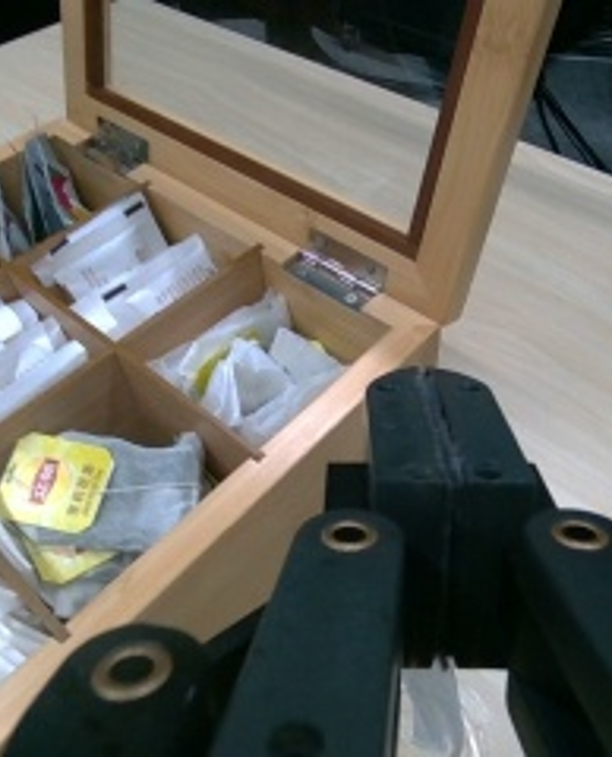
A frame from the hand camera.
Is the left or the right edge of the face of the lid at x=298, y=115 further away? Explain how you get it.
Normal (right, down, forward): (-0.65, 0.33, -0.68)
Result: left
